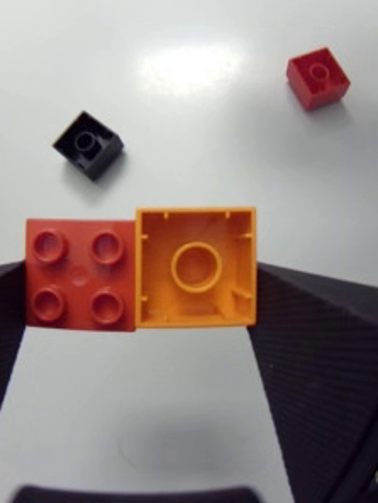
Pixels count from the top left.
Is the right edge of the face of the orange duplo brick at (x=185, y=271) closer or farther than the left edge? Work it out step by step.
Normal (right, down, forward): (0.16, 0.09, -0.98)
Result: farther

